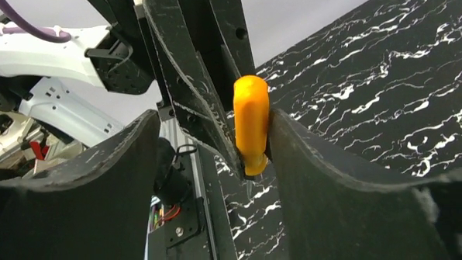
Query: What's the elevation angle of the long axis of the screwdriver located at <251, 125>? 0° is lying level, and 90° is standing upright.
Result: 65°.
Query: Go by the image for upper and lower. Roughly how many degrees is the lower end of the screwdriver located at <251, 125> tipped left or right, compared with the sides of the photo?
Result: Right by 2°.
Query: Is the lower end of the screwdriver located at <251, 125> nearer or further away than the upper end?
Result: Further away.
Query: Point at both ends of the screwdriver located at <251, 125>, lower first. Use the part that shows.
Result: <253, 177> and <250, 75>
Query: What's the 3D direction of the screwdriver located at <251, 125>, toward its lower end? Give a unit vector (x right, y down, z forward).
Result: (0.06, 0.64, 0.77)
